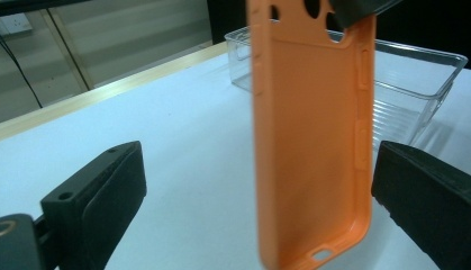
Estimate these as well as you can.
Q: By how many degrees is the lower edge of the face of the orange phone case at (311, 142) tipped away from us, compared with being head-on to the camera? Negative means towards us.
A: 5
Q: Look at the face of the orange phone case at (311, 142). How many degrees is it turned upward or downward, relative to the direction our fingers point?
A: upward by 15 deg
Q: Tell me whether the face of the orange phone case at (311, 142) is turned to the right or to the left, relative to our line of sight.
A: to the right
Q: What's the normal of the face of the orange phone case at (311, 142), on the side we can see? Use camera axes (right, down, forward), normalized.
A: (0.47, 0.04, -0.88)
